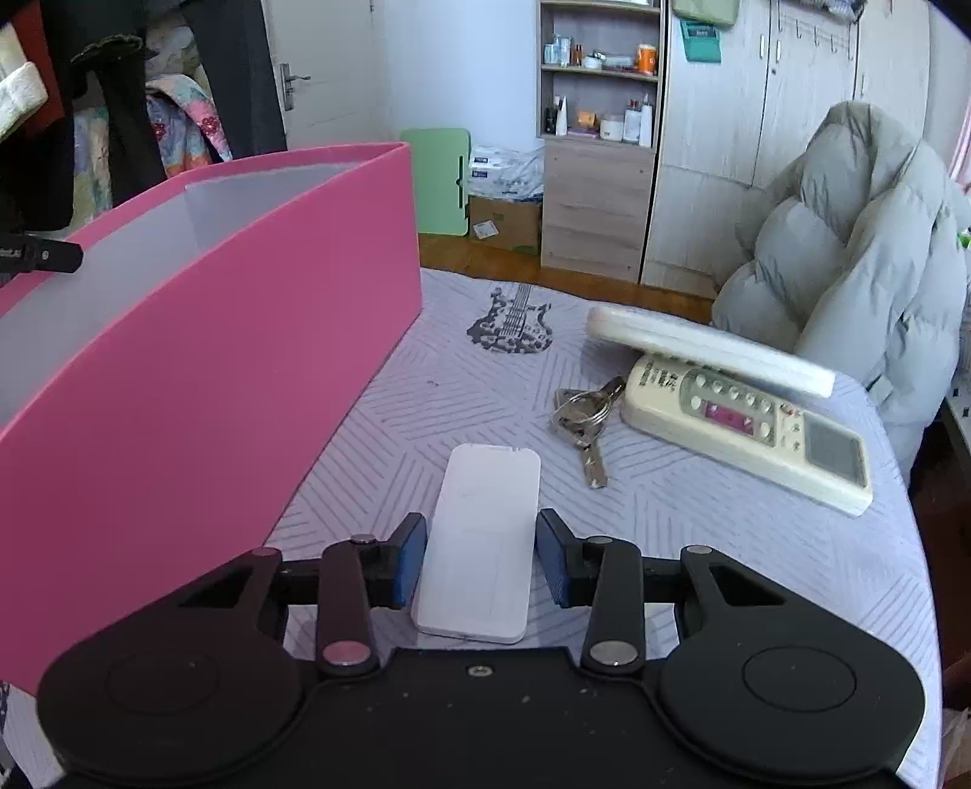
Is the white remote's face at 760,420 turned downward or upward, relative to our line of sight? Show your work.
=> Normal (right, down, forward): (0.00, -0.72, -0.69)
Result: up
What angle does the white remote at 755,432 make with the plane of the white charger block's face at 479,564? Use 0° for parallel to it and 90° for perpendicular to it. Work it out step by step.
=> Ends: right 876,490; left 628,379
Axis, left to right (right, down, forward): (0.86, 0.35, -0.37)
Other normal: (-0.03, -0.72, -0.70)
Result: 1 degree
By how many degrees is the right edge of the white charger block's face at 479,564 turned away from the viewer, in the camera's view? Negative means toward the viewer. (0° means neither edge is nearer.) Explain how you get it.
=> Normal (right, down, forward): (-0.03, -0.72, -0.70)
Result: -2
